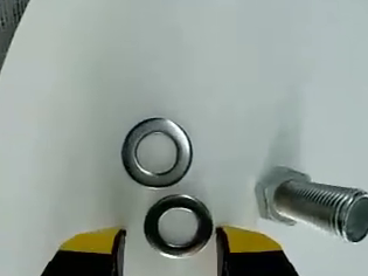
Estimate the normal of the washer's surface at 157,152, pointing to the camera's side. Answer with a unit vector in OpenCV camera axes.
(0.07, -0.05, -1.00)
